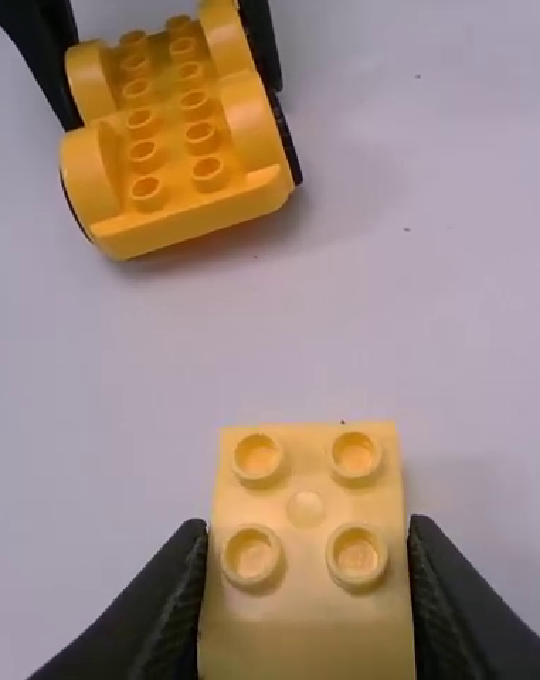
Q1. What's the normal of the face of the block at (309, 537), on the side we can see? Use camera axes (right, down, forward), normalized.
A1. (-0.12, -0.59, -0.80)

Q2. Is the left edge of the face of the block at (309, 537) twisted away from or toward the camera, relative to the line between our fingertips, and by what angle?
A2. 3° away from the camera

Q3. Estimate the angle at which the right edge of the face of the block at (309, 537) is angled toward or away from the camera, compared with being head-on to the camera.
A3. 3° toward the camera

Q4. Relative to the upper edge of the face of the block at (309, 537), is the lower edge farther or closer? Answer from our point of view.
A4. closer

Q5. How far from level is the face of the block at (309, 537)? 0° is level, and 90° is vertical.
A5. 5°

